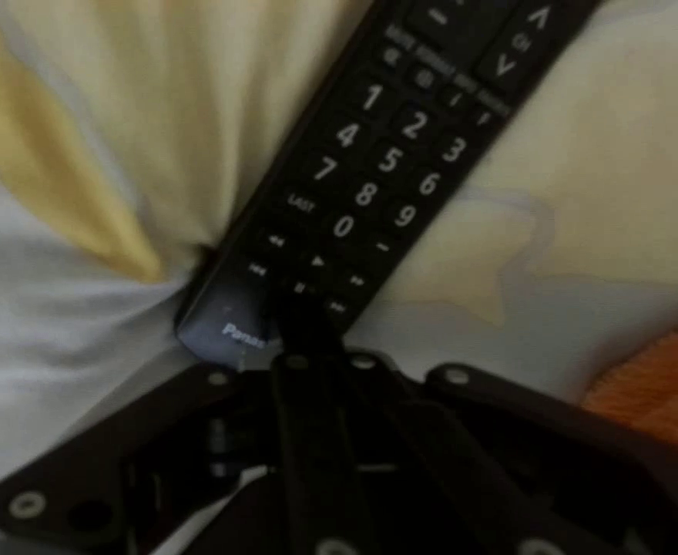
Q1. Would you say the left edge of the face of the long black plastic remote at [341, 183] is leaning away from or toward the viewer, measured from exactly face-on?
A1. toward

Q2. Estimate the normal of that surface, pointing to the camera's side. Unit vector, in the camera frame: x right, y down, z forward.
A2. [0.33, 0.28, -0.90]

